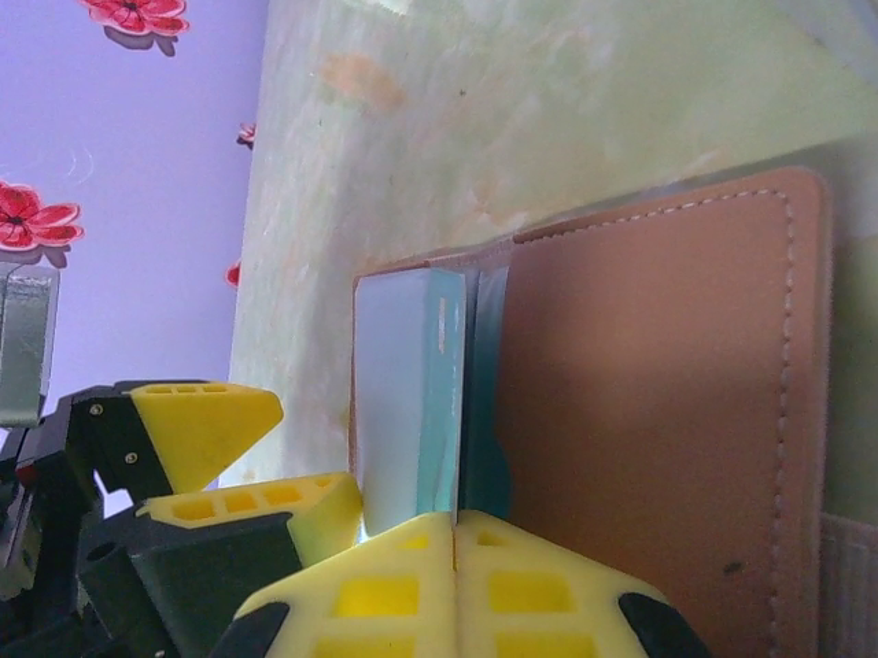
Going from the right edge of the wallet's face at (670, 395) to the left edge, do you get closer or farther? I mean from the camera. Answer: farther
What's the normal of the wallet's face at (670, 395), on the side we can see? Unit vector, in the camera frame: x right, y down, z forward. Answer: (-0.85, -0.11, -0.52)
